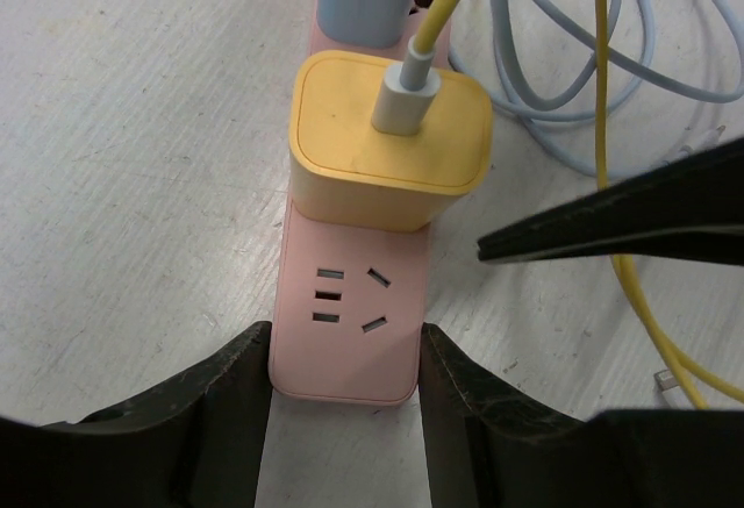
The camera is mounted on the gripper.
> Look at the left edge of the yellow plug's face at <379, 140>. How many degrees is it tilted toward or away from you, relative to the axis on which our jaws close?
toward by 8°
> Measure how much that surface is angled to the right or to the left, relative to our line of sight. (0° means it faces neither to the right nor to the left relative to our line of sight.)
right by 10°
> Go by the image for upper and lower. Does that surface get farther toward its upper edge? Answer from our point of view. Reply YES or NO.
YES
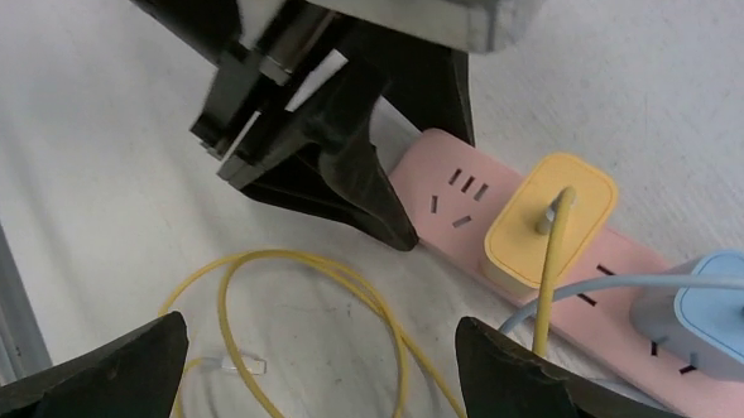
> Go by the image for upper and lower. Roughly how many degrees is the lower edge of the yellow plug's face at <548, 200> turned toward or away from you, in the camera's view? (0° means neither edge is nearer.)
toward by 16°
